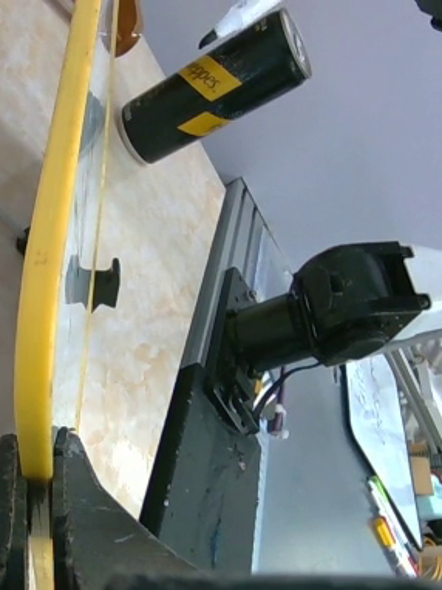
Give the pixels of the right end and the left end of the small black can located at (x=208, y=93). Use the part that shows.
(x=301, y=38) and (x=125, y=142)
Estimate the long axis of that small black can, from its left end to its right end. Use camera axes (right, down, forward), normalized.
[0.88, -0.33, -0.33]
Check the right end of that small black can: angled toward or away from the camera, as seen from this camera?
toward the camera
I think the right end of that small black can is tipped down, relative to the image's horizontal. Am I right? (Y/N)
N
